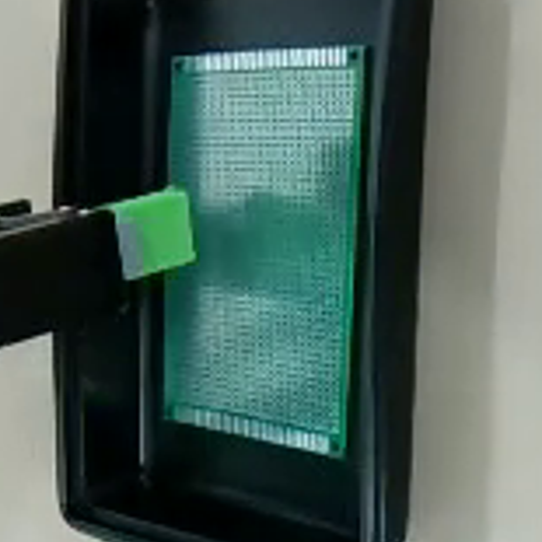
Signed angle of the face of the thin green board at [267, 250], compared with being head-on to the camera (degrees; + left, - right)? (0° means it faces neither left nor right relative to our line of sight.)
45
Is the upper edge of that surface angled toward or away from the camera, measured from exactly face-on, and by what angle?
3° toward
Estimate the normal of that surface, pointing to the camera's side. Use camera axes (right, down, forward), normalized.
(-0.70, 0.05, -0.71)
